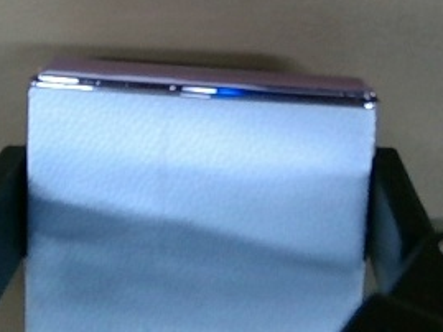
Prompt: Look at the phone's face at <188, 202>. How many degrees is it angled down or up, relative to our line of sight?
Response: 27° down.

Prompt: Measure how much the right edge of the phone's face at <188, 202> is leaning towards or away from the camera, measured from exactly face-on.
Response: 7° towards the camera.

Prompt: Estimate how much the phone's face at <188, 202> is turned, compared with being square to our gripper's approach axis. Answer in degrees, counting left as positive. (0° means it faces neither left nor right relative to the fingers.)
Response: 2

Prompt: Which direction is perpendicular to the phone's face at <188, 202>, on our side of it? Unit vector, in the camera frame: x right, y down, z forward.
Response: x=-0.07, y=0.40, z=-0.91

